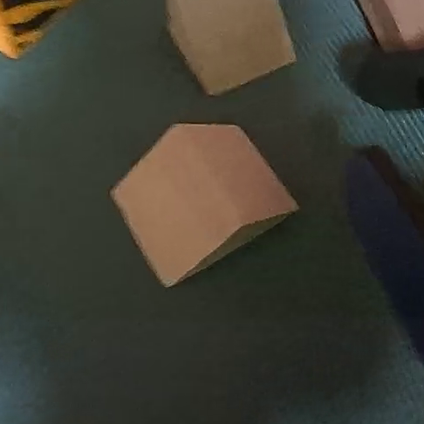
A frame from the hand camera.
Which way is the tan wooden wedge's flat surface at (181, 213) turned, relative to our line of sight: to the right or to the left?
To the left.
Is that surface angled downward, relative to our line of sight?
Yes.
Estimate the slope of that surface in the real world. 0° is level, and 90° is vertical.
46 degrees.
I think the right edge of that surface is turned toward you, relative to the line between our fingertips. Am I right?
Yes.
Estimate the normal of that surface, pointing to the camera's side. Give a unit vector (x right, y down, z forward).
(-0.58, 0.14, -0.81)
